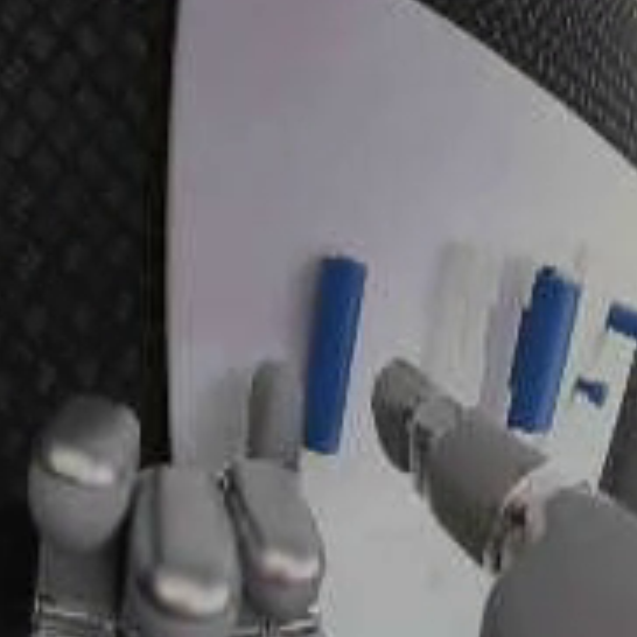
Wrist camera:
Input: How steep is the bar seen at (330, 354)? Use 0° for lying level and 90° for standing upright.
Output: 5°
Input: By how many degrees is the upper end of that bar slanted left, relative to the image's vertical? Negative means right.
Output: -6
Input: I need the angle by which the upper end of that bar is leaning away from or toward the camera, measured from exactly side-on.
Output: 5° toward
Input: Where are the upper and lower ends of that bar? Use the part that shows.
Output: (340, 255) and (320, 453)
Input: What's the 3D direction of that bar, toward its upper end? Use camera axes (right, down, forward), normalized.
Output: x=0.12, y=-0.99, z=-0.03
